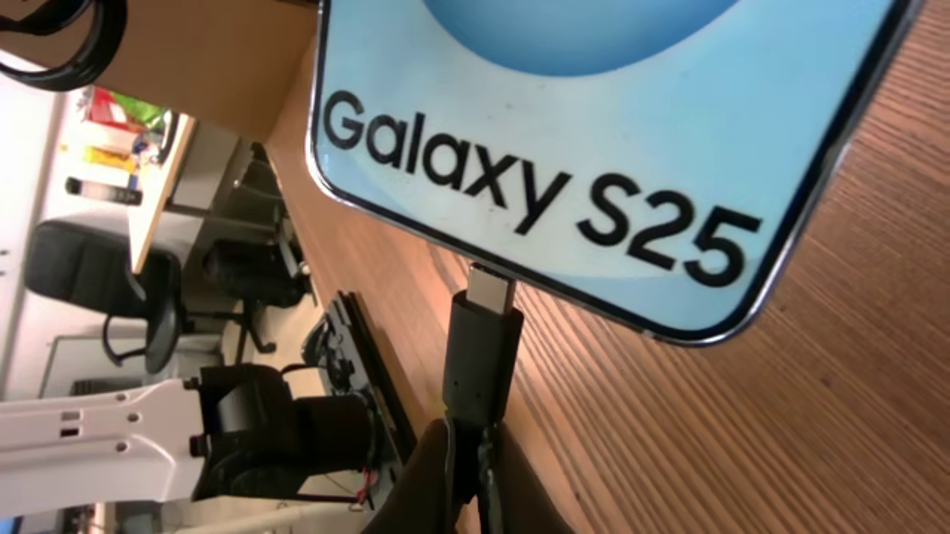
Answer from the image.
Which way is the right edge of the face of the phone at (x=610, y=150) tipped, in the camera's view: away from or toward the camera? Toward.
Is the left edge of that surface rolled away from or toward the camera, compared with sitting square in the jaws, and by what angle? Away by 28°.
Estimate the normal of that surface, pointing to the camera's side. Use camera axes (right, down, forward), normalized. (-0.47, 0.20, -0.86)
